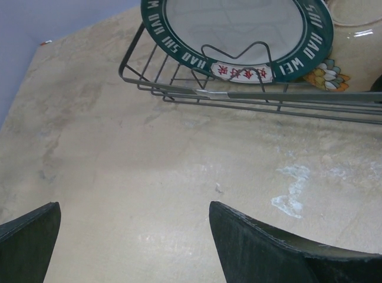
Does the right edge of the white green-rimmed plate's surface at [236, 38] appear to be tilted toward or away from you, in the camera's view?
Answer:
toward
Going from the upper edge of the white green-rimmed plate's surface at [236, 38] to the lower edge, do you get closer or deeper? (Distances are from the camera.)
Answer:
deeper
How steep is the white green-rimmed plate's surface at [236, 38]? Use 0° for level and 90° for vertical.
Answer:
88 degrees
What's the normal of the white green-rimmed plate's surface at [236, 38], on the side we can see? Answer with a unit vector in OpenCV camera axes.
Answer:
(-0.40, 0.87, -0.30)
